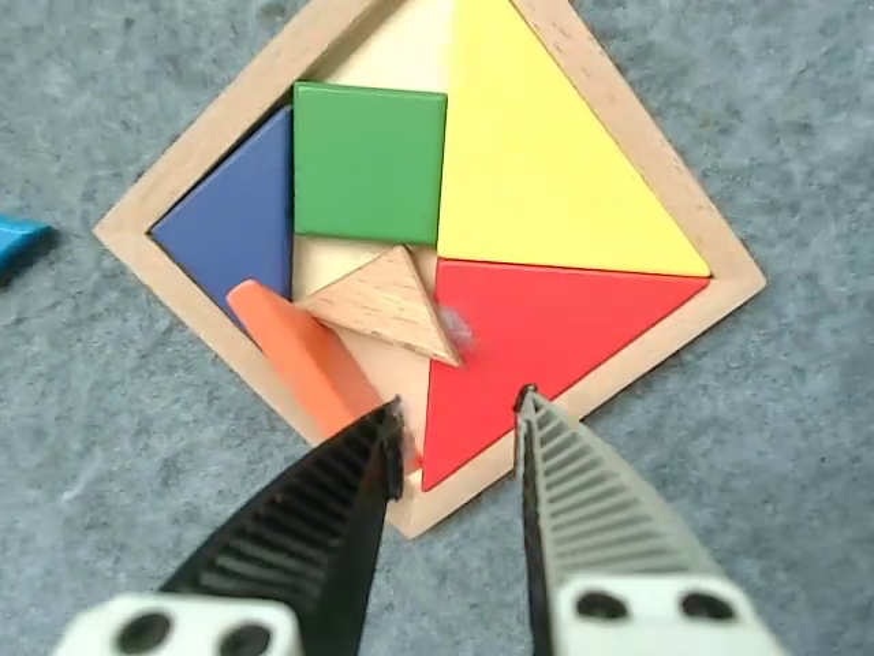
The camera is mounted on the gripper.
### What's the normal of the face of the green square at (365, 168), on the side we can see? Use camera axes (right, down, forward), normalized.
x=-0.03, y=0.32, z=-0.95

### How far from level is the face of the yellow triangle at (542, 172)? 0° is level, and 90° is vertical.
1°

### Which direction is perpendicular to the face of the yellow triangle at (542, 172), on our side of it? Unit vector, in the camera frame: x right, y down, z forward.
x=-0.01, y=0.31, z=-0.95

